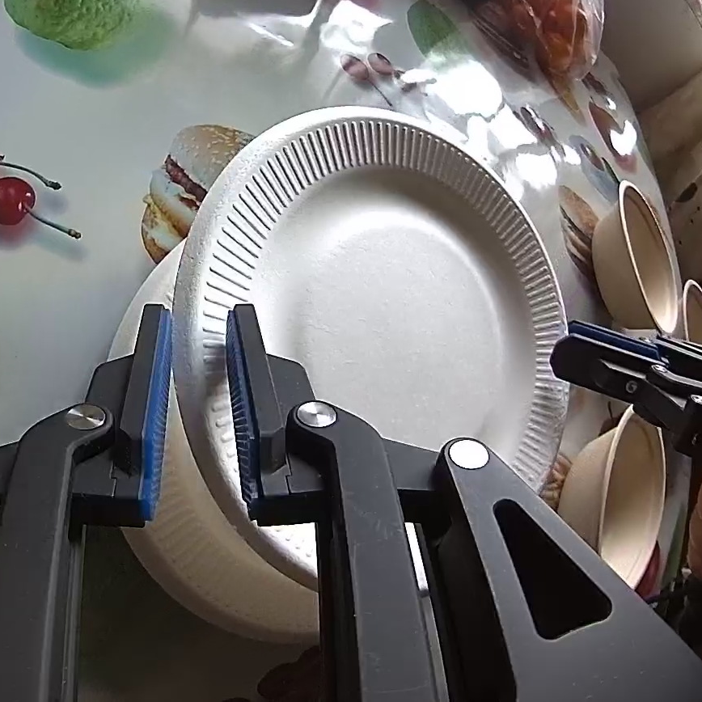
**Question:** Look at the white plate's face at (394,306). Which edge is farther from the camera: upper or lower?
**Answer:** Upper.

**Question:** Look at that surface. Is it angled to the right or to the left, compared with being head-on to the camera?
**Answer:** Right.

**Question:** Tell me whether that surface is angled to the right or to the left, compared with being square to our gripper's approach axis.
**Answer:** Right.

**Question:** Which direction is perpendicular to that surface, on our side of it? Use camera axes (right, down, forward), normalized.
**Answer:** (0.56, -0.10, -0.82)

